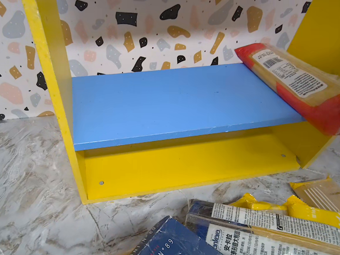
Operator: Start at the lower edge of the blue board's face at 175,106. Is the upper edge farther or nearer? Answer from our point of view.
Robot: Farther.
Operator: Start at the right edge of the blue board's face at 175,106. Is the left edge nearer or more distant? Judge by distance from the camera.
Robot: Nearer.
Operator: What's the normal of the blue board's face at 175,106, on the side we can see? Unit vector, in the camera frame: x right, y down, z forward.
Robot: x=0.14, y=-0.80, z=-0.58
